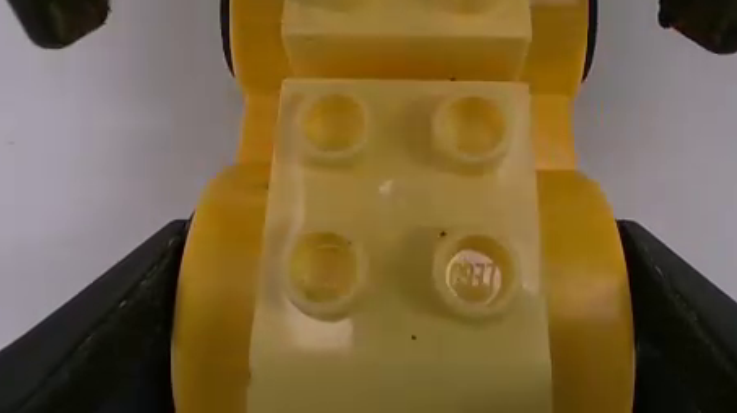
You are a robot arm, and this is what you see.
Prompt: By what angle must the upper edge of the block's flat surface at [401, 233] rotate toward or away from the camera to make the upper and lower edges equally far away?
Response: turn it toward the camera by 9 degrees

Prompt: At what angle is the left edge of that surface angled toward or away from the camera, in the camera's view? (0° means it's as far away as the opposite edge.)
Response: away by 1 degree

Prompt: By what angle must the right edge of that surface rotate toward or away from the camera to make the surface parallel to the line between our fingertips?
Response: turn it away from the camera by 1 degree

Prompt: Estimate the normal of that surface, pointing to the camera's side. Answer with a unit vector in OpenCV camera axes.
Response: x=-0.07, y=-0.20, z=-0.98

